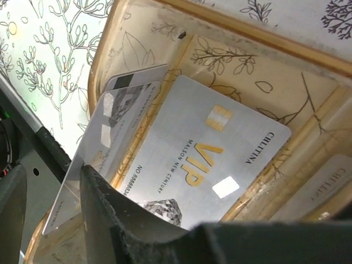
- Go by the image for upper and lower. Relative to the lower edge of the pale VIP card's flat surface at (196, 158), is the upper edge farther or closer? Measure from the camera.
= closer
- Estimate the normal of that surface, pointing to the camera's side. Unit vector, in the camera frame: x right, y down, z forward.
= [-0.34, 0.28, -0.90]
